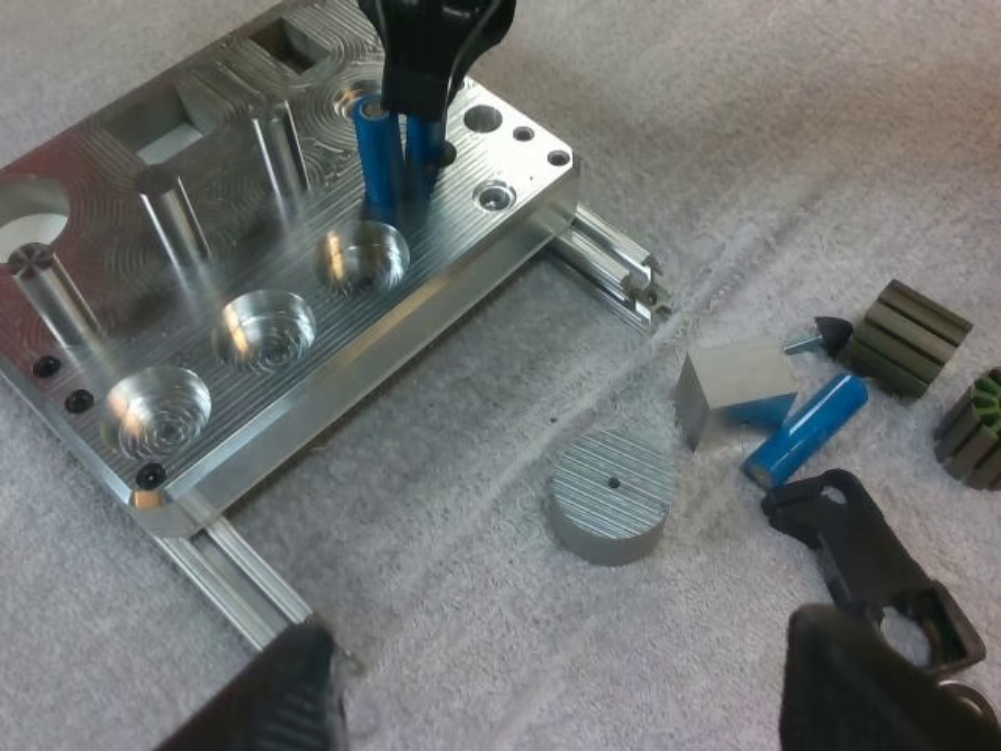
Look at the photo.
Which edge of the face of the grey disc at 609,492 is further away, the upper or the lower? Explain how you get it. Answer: Normal (right, down, forward): [-0.01, -0.55, -0.84]
Result: upper
